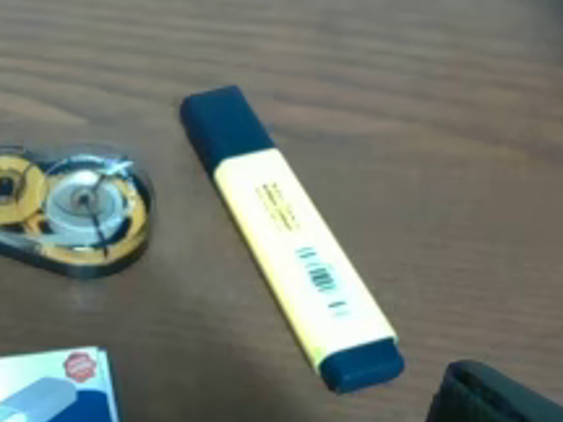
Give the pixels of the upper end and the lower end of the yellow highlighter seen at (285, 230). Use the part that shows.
(204, 88) and (373, 386)
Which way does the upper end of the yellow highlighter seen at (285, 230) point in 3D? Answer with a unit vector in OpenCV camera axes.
[-0.41, -0.75, 0.52]
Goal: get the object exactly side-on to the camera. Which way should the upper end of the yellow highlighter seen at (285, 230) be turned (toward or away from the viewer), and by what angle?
Turn it 31° toward the viewer.
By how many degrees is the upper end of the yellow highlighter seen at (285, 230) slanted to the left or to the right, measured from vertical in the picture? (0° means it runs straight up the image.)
30° left.
